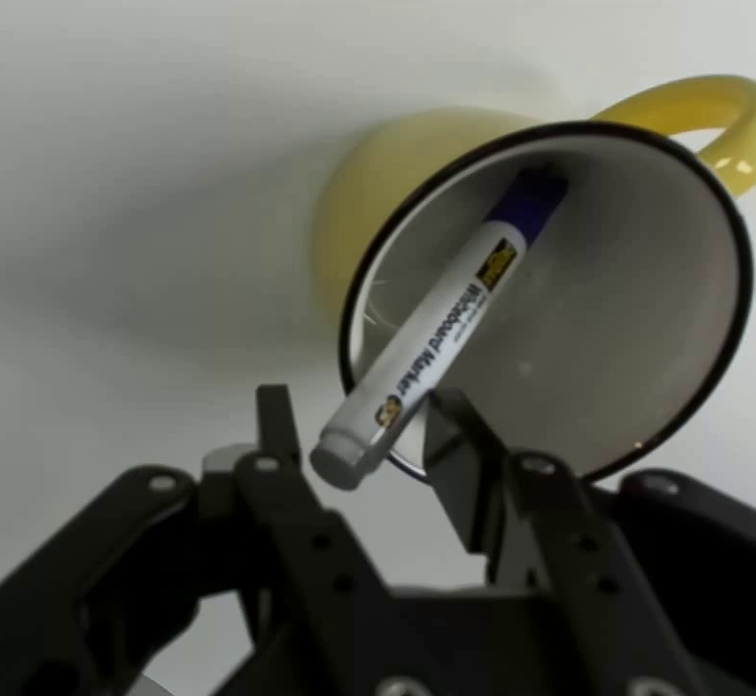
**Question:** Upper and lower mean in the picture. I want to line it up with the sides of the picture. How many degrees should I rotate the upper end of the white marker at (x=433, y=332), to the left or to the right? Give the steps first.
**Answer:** Ends: upper (x=554, y=170); lower (x=323, y=480)
Result: Turn it 37° to the left

